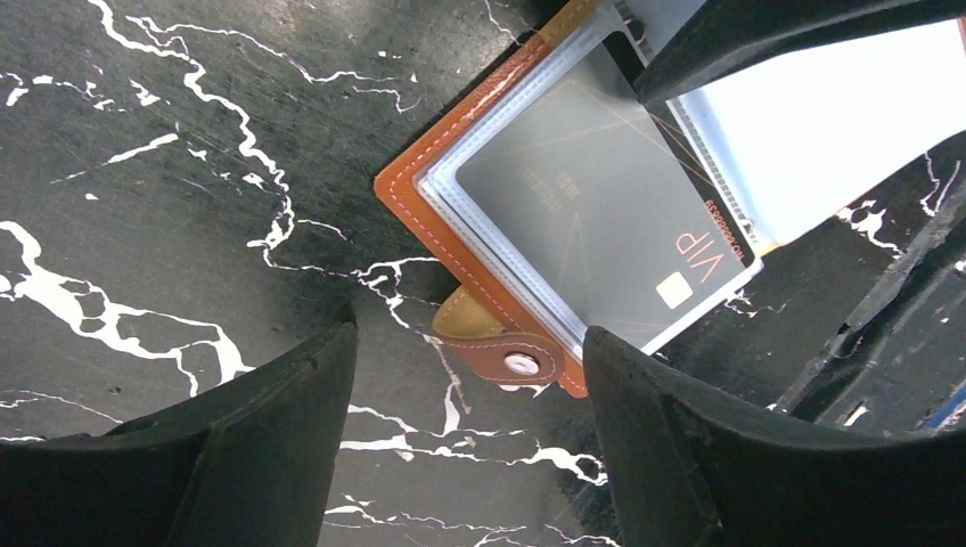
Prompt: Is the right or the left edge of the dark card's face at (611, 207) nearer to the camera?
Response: left

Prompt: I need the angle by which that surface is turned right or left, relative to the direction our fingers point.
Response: right by 9 deg

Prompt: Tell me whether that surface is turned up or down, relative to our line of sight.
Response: down

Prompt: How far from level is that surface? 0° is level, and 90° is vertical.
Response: 3 deg

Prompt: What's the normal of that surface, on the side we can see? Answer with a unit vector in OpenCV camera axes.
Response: [0.16, 0.40, -0.90]

